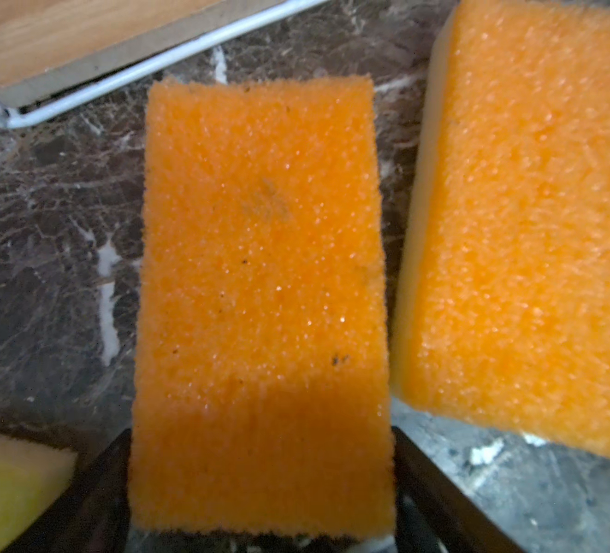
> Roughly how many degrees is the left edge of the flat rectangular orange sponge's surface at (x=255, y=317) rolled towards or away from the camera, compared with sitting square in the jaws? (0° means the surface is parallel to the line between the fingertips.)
2 degrees away from the camera
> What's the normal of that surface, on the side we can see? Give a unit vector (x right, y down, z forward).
[0.12, -0.11, -0.99]
